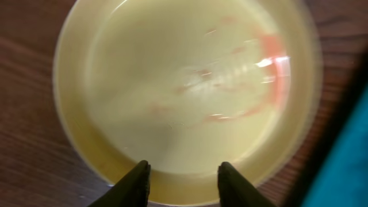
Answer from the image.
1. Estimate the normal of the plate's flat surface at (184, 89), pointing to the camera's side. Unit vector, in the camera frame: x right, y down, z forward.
(0.06, 0.18, -0.98)
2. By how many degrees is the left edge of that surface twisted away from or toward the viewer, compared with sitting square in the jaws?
4 degrees toward
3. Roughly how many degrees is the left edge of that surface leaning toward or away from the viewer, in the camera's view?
4 degrees toward
